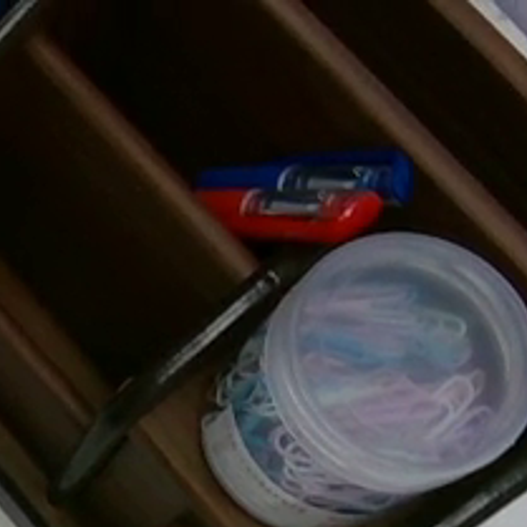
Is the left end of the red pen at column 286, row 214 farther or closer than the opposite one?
Farther.

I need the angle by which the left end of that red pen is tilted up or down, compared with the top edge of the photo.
Up by 4°.

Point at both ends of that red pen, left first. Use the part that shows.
column 195, row 207 and column 381, row 221

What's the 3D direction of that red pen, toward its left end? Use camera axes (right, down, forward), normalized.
(-0.77, -0.14, 0.62)

